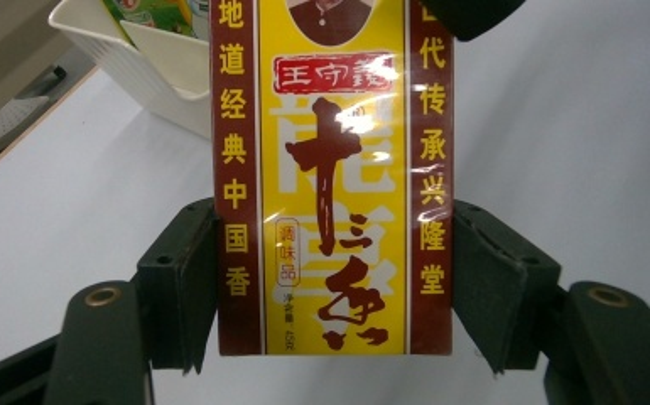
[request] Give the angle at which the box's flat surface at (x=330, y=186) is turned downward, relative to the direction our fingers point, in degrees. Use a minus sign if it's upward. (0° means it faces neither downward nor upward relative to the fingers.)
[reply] -13
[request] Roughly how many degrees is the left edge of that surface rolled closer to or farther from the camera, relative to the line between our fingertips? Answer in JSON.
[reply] {"direction": "farther", "degrees": 2}
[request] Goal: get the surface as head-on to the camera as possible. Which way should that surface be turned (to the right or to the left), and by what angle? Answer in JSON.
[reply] {"turn": "left", "degrees": 4}
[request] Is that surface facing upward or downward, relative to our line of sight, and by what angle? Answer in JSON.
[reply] {"direction": "down", "degrees": 2}
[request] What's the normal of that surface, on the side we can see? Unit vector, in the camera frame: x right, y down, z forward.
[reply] (0.05, 0.08, -1.00)
